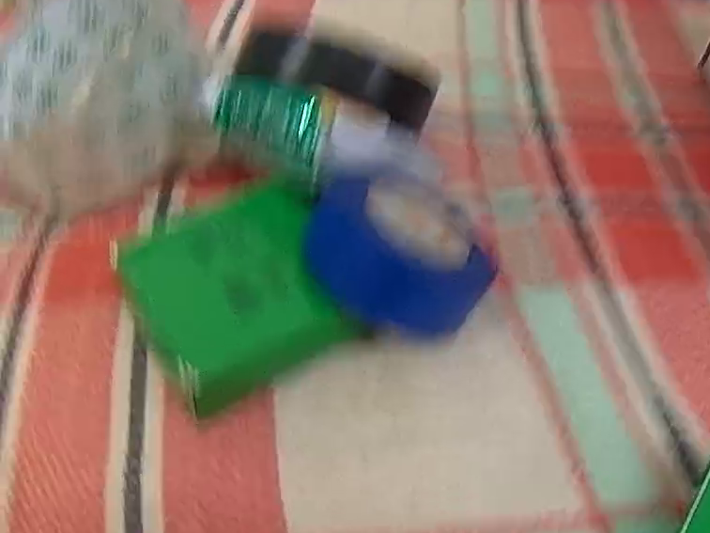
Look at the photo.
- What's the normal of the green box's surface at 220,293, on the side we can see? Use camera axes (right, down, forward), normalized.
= [0.09, -0.70, -0.71]
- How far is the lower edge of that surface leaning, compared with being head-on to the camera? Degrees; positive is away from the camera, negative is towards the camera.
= -43
